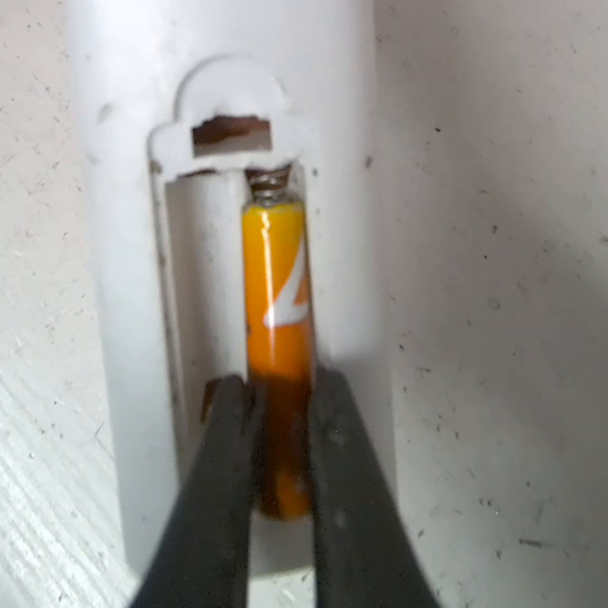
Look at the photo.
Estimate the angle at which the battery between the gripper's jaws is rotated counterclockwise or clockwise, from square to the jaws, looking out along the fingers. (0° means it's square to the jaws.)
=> Counterclockwise by 2 deg
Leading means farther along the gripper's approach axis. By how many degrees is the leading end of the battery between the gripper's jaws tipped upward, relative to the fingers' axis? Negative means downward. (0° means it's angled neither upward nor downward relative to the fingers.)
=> 58
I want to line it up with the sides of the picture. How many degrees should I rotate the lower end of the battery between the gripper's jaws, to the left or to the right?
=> Turn it to the left by 2 deg
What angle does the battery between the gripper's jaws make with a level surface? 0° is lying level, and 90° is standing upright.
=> 16 deg
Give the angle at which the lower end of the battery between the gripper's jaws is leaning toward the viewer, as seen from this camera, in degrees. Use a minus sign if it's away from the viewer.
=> -18
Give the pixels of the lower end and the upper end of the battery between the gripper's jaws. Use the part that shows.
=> column 286, row 519 and column 274, row 167
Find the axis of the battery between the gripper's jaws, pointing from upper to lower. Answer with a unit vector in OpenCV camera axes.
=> (0.03, 0.96, 0.27)
